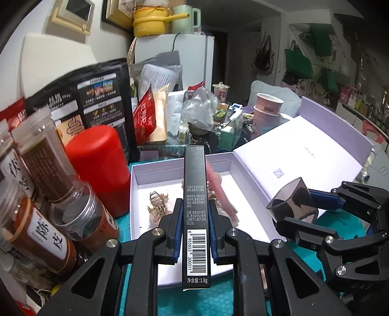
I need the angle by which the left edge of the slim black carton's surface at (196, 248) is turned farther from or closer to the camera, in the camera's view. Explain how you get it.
Normal (right, down, forward): (-0.01, -0.58, -0.81)
Result: 0 degrees.
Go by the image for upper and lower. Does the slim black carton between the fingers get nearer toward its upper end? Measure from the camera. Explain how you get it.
Ends: upper (195, 145); lower (195, 290)
Axis, lower to upper (right, down, forward): (0.00, -0.80, 0.60)
Result: Nope.
